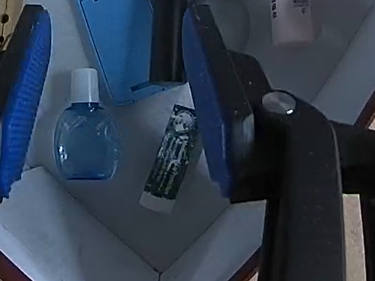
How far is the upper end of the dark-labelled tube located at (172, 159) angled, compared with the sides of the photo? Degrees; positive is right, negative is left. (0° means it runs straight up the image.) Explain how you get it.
Ends: upper (190, 106); lower (153, 210)
Result: 20

